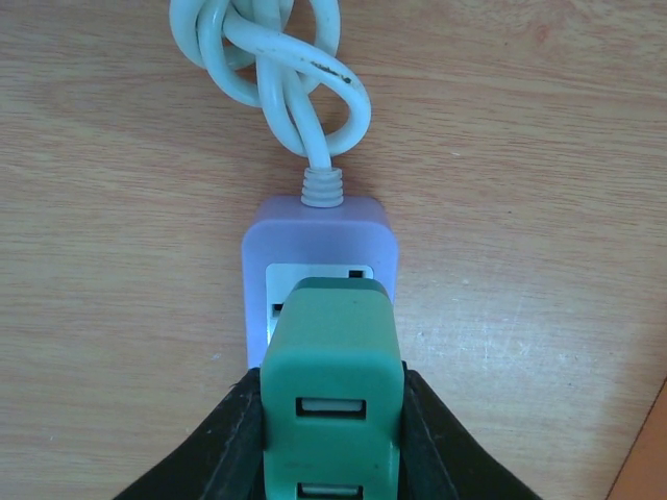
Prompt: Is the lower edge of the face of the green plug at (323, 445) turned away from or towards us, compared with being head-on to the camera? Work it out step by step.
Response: Normal (right, down, forward): (-0.06, 0.10, -0.99)
Result: away

